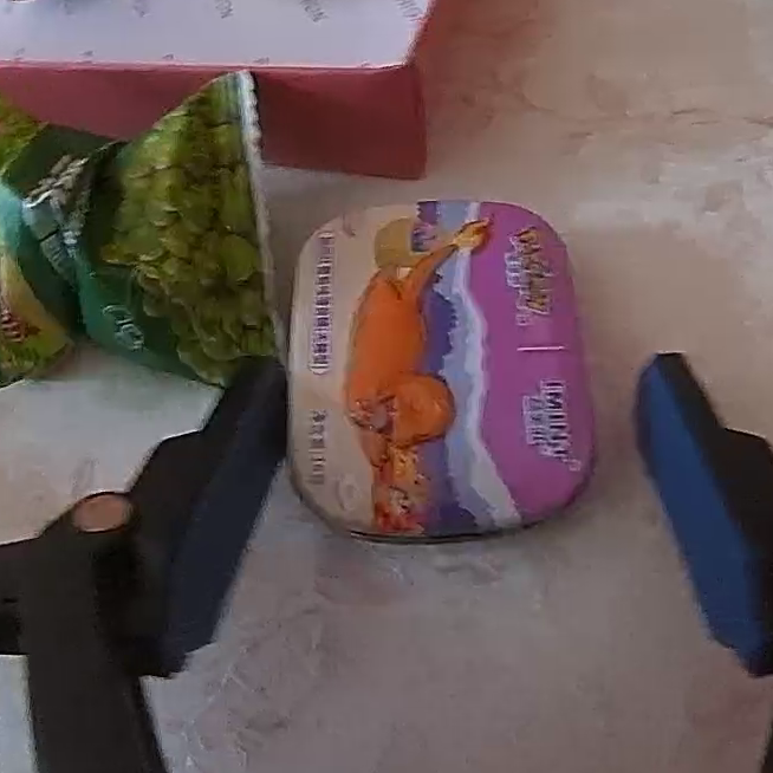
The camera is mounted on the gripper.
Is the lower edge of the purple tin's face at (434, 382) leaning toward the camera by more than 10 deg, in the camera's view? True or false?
True
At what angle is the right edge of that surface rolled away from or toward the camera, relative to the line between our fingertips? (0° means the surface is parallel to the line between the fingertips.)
0 deg
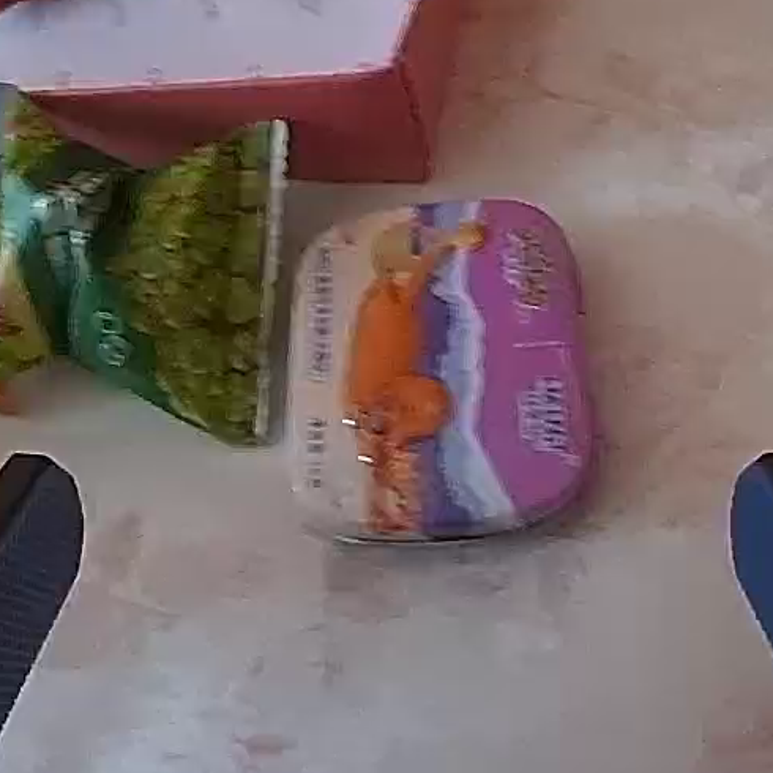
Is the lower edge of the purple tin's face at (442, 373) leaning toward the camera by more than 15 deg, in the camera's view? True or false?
True
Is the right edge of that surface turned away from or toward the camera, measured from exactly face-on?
Toward
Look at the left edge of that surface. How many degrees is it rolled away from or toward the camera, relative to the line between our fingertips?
10 deg away
